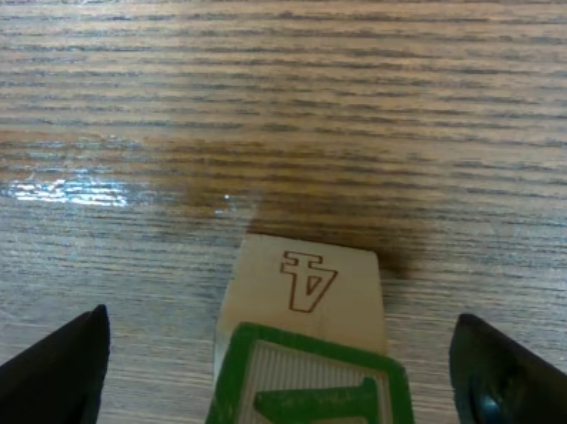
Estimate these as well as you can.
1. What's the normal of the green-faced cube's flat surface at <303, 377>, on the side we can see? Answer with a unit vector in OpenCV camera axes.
x=0.07, y=-0.77, z=-0.64
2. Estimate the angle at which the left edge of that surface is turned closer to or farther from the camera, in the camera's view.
7° closer.
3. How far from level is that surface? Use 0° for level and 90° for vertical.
82°.
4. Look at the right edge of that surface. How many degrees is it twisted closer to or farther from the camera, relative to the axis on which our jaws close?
4° farther.
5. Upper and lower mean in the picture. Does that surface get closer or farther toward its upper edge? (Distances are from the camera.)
Farther.
